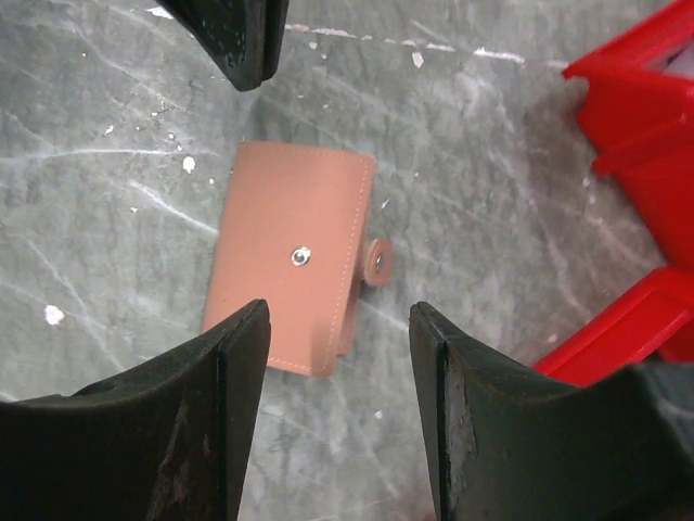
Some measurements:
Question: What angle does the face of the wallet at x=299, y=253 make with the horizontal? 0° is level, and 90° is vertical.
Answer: 21°

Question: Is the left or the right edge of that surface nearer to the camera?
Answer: right

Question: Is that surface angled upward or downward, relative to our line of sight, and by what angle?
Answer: up by 6°

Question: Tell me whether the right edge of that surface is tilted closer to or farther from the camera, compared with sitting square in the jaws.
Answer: closer

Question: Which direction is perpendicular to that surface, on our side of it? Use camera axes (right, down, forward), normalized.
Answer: [-0.29, -0.08, -0.95]

